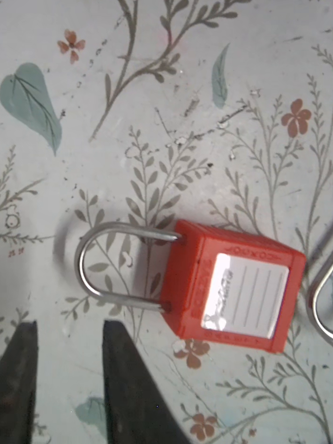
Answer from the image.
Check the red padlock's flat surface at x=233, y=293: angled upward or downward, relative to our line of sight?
down
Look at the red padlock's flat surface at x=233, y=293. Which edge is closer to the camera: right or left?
left
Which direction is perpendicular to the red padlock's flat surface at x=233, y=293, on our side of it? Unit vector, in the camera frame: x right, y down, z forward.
(0.38, 0.25, -0.89)
